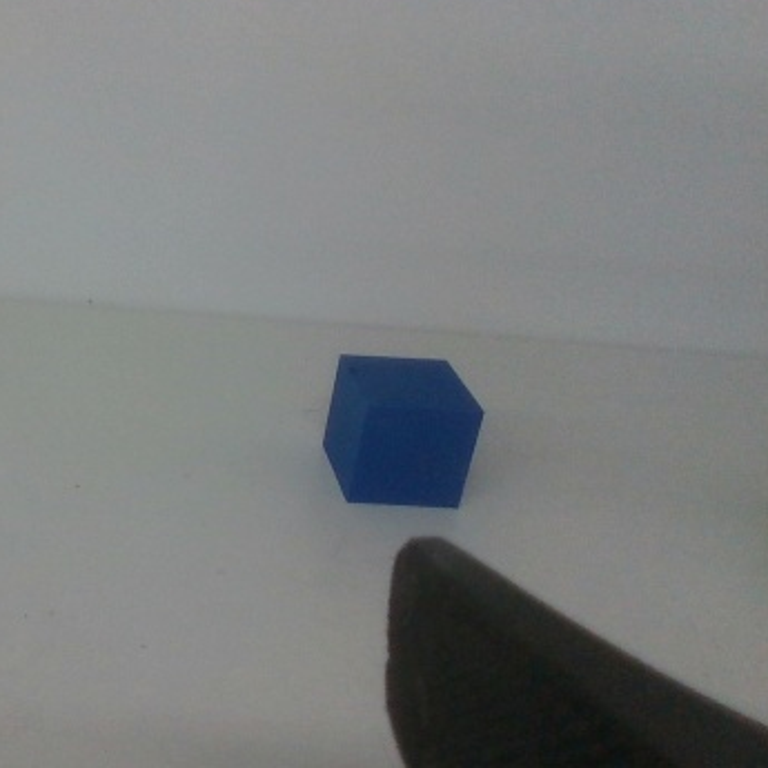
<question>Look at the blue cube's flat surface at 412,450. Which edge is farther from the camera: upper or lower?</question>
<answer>Lower.</answer>
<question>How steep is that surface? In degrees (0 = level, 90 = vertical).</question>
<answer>85 degrees.</answer>
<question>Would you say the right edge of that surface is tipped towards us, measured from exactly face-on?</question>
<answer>No.</answer>
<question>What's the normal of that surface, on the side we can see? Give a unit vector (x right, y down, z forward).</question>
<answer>[0.18, 0.52, -0.83]</answer>
